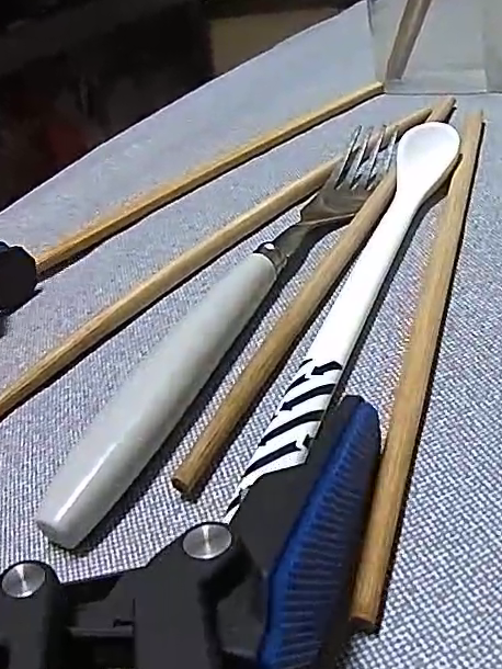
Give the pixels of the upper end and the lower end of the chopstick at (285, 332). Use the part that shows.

(400, 174) and (179, 494)

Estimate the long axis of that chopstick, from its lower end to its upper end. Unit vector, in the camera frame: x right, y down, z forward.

(0.46, -0.59, 0.66)

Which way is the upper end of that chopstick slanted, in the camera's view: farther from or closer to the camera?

Farther

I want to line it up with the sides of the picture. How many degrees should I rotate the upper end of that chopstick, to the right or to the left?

Turn it left by 35°

